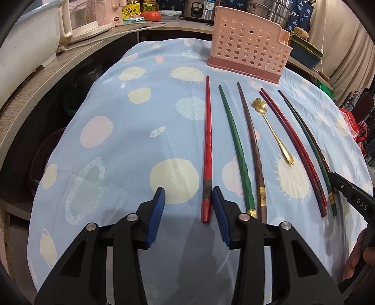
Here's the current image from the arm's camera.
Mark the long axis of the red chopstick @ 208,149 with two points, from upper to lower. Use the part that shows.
207,75 and 205,223
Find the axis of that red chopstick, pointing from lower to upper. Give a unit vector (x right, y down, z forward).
(0.09, -0.84, 0.54)
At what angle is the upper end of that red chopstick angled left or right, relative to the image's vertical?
Right by 1°
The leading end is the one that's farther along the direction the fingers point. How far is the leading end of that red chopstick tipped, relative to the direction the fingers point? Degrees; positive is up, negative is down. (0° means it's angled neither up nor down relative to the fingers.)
42
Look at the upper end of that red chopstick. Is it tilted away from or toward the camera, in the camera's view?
Away from the camera
